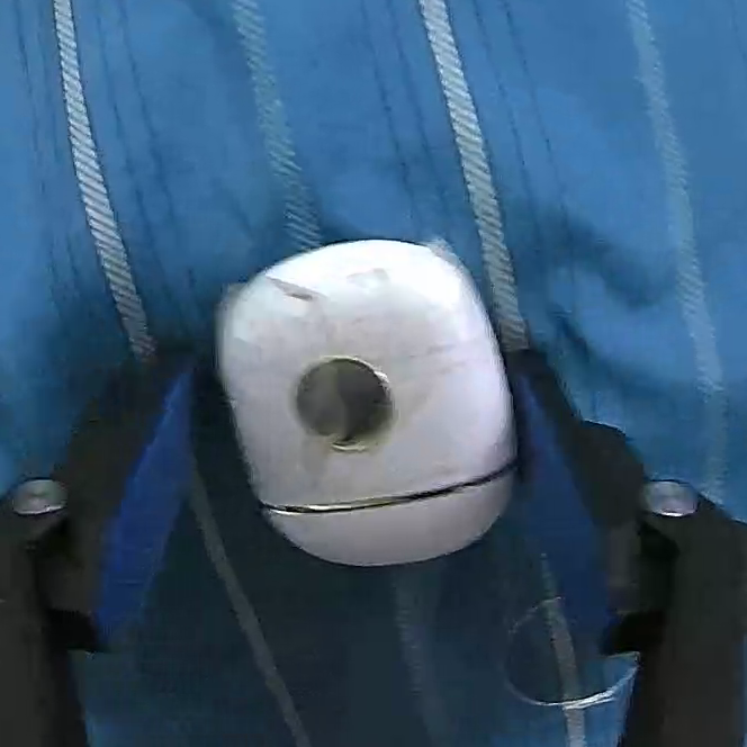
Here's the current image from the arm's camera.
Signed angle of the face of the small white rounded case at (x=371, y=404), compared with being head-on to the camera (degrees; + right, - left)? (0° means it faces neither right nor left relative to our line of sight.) -4
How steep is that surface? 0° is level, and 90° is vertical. 0°
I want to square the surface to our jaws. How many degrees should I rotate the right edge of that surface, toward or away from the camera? Turn it away from the camera by 6°
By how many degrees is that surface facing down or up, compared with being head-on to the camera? Down by 21°
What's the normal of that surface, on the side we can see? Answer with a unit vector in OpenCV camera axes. (-0.06, 0.31, -0.95)
